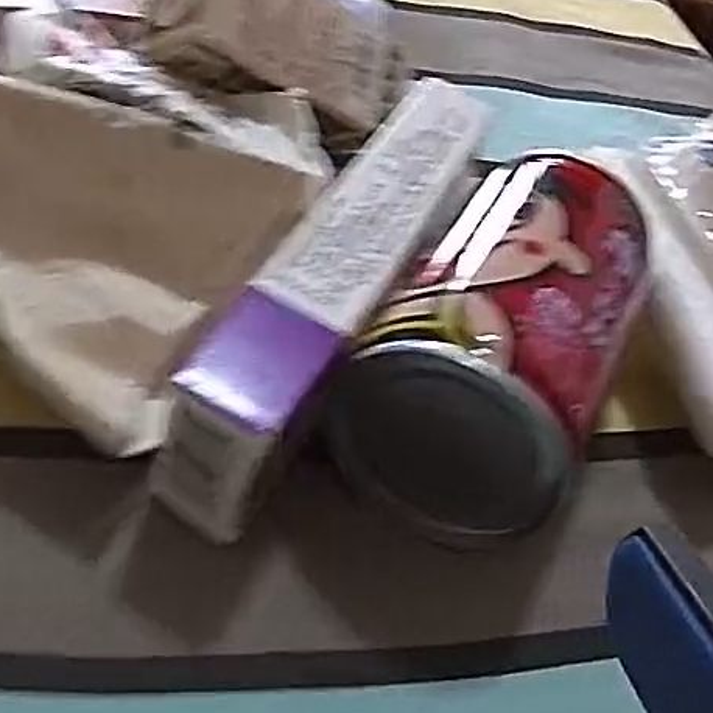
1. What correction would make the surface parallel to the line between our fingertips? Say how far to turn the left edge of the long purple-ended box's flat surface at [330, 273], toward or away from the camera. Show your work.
Normal (right, down, forward): x=0.27, y=-0.64, z=-0.72
Line between the fingertips: x=0.99, y=0.00, z=0.12
Result: turn it 10 degrees away from the camera
